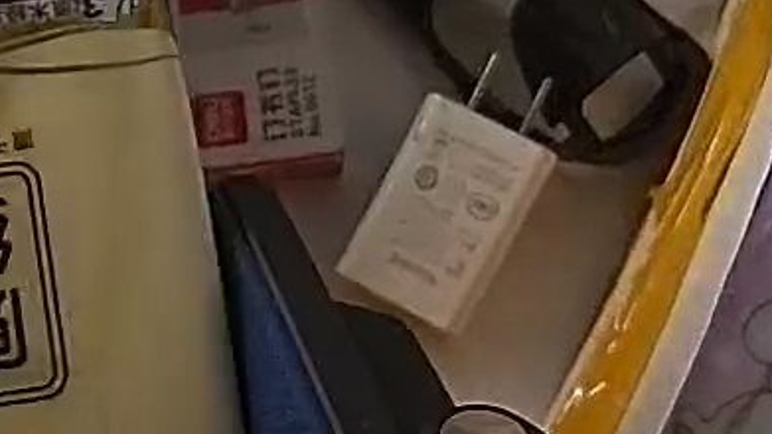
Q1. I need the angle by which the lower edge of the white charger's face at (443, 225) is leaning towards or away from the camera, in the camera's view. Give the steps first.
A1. Normal (right, down, forward): x=-0.13, y=-0.11, z=-0.99
Result: Towards by 6 deg

